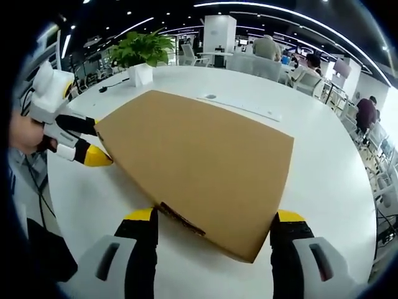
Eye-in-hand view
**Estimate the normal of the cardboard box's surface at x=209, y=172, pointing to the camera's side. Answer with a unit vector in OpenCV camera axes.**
x=-0.07, y=-0.65, z=-0.75

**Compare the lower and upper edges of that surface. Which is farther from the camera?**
the upper edge

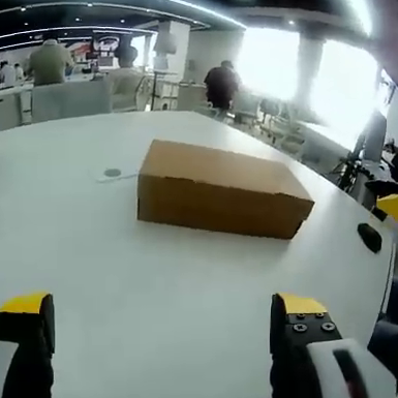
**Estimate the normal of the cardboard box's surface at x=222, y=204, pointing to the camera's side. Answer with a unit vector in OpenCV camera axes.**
x=0.02, y=0.59, z=-0.81

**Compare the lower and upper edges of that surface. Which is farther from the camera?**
the lower edge

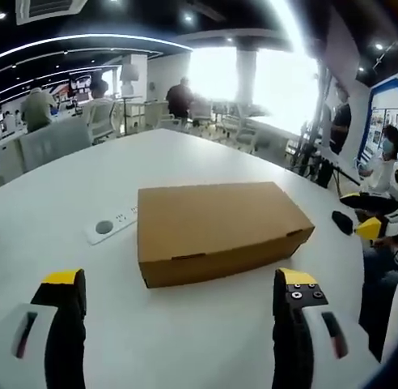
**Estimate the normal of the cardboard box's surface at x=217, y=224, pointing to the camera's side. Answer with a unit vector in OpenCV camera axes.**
x=0.10, y=-0.82, z=-0.57

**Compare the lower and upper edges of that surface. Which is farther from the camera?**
the upper edge

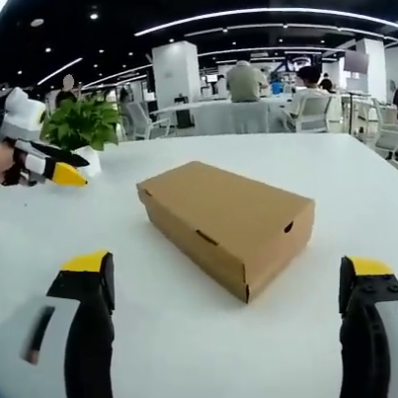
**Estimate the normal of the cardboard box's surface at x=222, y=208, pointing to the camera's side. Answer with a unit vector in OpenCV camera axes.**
x=-0.15, y=-0.86, z=-0.49

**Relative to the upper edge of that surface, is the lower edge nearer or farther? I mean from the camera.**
nearer

